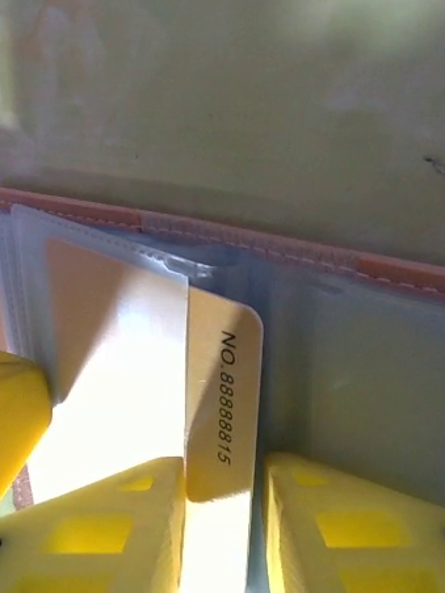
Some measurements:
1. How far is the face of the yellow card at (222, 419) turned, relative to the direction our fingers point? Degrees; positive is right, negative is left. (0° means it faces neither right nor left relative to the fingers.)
-34
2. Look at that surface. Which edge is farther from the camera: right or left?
Left
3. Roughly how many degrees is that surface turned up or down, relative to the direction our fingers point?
7 degrees up
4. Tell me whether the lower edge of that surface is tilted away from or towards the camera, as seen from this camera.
Away
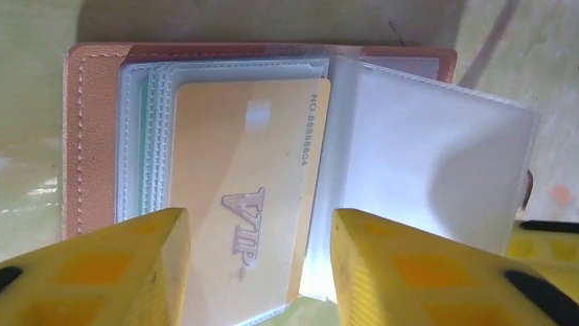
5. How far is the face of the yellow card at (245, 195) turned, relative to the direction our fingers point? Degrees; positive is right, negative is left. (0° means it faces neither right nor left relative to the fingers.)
33
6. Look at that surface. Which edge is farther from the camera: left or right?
Right
